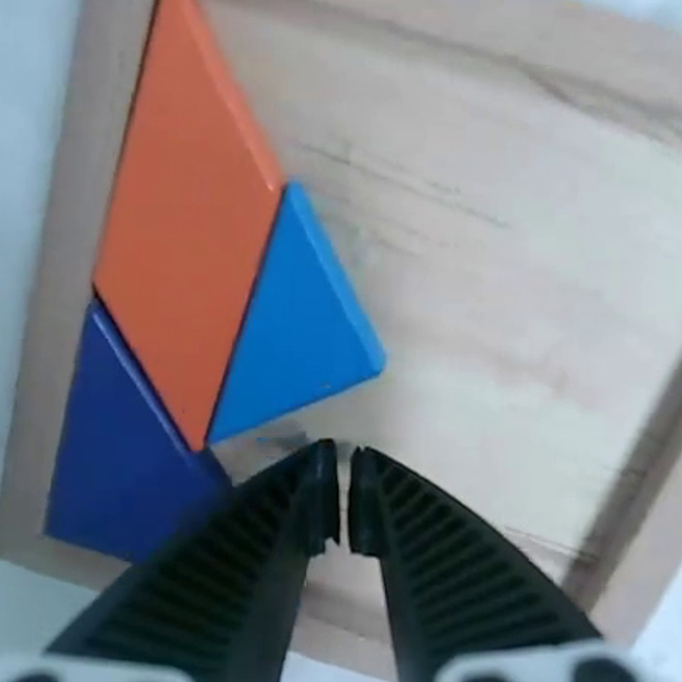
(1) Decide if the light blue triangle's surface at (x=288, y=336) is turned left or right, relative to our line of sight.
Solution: Left.
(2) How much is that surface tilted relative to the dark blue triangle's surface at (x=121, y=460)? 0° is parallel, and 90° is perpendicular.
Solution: 2°.
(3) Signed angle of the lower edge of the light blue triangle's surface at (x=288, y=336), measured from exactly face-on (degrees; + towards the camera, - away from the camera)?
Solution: -16
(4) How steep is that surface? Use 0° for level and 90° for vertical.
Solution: 3°.
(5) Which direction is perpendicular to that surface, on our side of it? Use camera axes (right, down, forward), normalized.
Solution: [-0.19, 0.27, -0.94]
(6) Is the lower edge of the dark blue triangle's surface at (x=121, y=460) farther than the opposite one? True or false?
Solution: True.
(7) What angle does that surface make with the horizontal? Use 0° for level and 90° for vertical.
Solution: 1°.
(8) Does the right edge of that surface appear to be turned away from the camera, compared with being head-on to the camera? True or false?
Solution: False.
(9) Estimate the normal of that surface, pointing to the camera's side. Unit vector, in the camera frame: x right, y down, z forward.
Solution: [-0.15, 0.29, -0.95]
